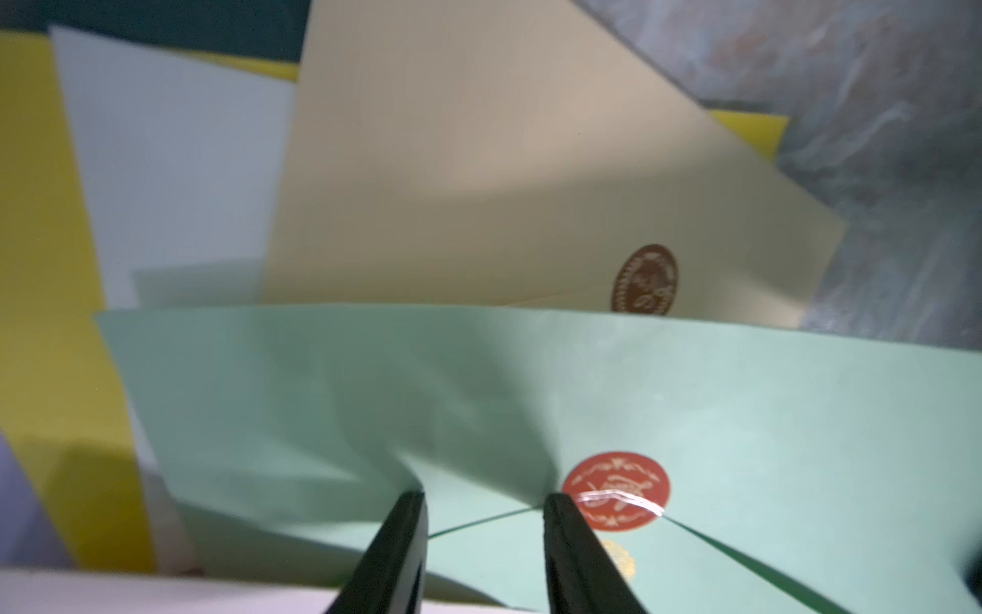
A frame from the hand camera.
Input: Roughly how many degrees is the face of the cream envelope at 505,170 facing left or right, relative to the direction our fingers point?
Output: 22° right.
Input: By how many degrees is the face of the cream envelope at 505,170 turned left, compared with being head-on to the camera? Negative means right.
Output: -25
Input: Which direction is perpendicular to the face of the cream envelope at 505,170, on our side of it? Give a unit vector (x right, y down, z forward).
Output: x=0.39, y=0.32, z=-0.86
